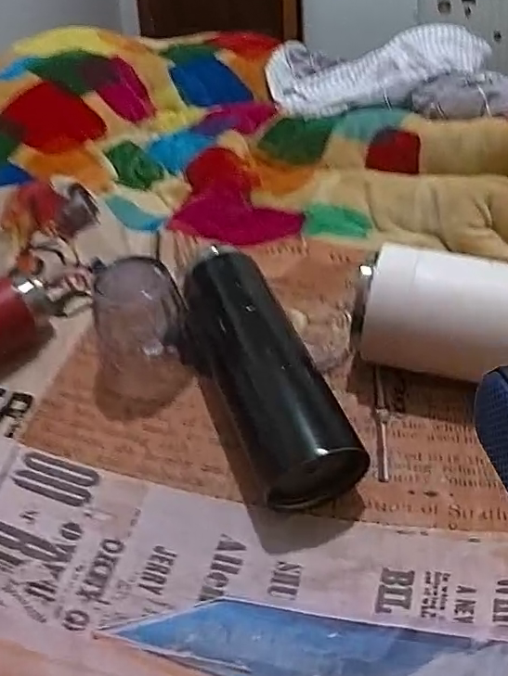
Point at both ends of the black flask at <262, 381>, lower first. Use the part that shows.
<330, 502> and <195, 258>

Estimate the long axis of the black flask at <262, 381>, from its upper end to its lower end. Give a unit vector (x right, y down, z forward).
[0.36, 0.64, -0.68]

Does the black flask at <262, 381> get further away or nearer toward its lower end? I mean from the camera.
nearer

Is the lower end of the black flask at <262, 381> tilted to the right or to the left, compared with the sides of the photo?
right

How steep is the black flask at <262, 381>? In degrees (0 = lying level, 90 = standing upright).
1 deg

